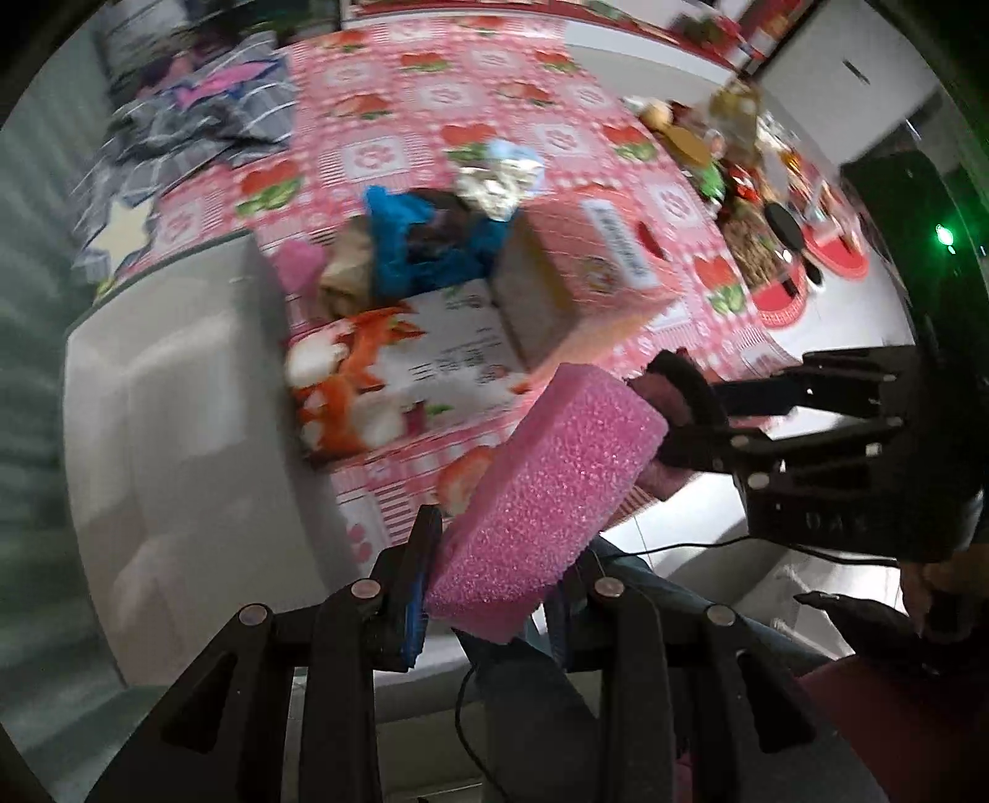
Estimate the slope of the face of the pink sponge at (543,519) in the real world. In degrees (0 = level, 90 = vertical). 21°
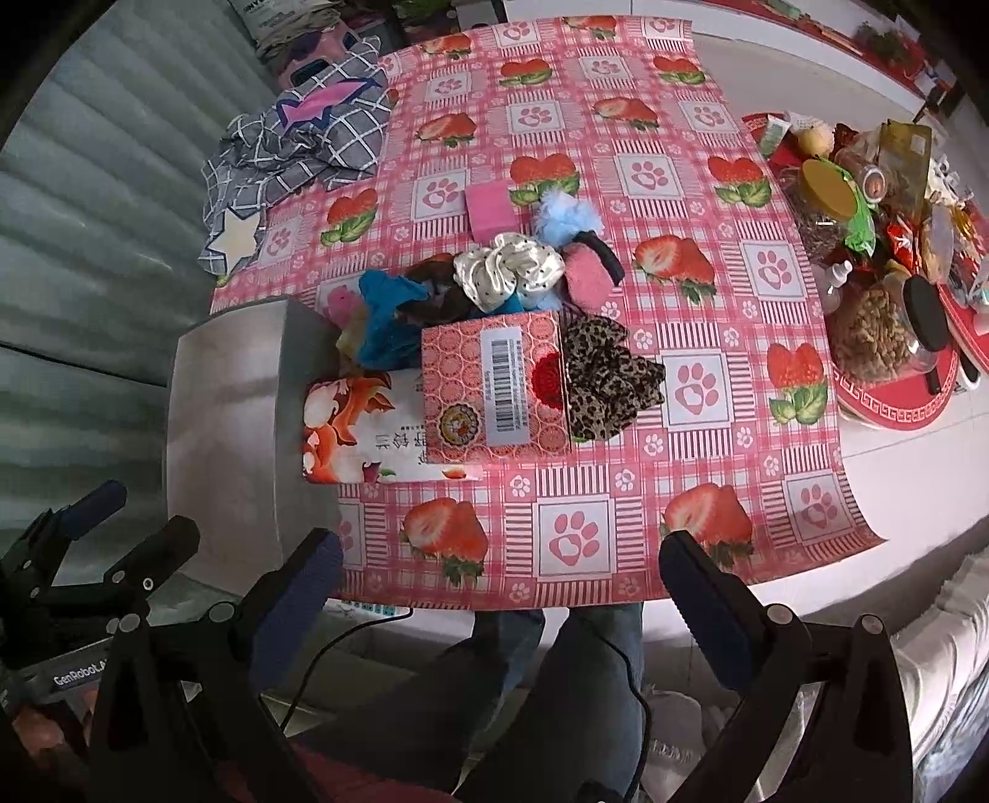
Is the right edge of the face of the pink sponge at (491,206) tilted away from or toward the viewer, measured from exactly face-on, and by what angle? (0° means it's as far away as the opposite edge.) 2° away
